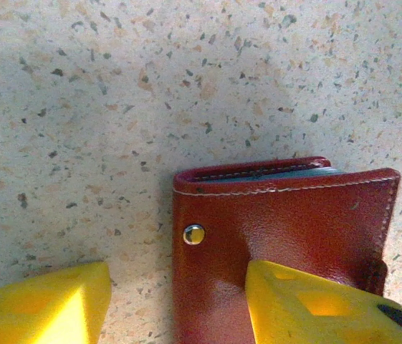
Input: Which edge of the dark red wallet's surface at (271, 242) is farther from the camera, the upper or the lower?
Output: the lower edge
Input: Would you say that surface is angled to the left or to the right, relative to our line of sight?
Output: to the right
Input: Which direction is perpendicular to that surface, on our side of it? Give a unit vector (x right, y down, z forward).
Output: [0.30, 0.32, -0.90]
